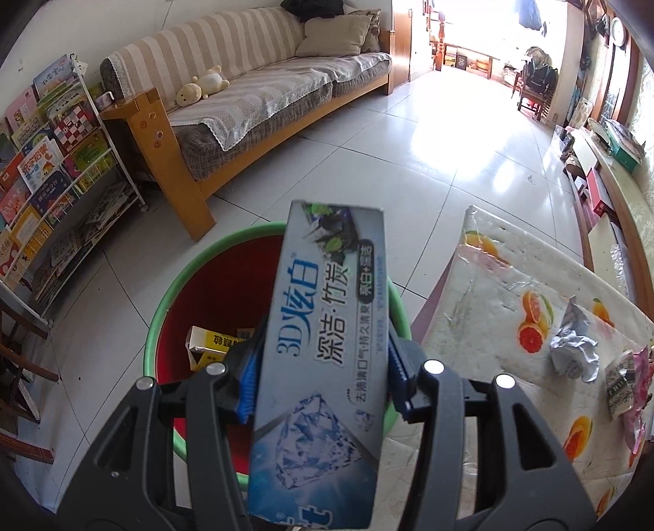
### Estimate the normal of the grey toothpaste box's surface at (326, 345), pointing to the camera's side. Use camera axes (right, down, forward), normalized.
[0.04, -0.45, -0.89]

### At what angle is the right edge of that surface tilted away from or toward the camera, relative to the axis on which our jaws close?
2 degrees away

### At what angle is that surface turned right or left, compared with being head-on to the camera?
2 degrees right

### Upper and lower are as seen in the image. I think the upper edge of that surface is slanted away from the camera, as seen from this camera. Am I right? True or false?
True

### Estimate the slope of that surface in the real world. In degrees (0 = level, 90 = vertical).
9 degrees

